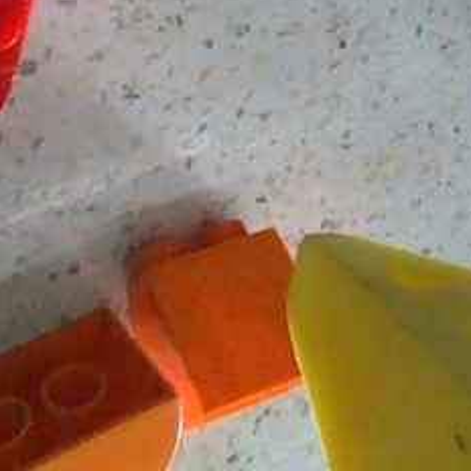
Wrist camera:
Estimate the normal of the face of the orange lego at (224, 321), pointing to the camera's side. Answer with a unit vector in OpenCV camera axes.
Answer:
[0.30, -0.37, -0.88]
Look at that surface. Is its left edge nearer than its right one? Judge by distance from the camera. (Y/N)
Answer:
Y
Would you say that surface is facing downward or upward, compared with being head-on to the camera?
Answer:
Up
